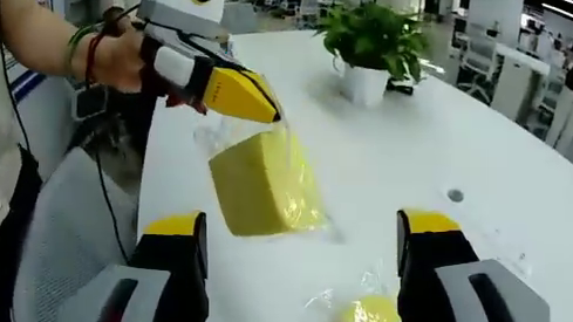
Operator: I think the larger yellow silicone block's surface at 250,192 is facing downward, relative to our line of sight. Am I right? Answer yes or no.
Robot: yes
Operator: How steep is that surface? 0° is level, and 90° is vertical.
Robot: 69°
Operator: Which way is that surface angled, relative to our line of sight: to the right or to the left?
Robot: left
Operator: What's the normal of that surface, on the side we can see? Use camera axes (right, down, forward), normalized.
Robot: [-0.66, 0.16, -0.73]
